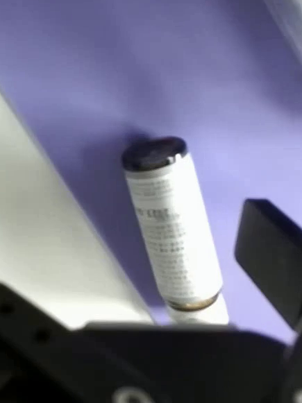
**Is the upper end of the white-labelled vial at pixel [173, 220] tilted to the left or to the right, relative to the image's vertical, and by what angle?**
left by 13°

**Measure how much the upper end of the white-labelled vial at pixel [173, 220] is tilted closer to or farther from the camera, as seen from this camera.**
closer by 27°

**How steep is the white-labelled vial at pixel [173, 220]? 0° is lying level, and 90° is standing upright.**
1°

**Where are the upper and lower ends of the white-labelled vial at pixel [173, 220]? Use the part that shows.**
[153, 134] and [194, 311]

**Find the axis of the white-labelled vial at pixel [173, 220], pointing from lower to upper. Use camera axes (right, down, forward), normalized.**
x=-0.20, y=-0.90, z=-0.40

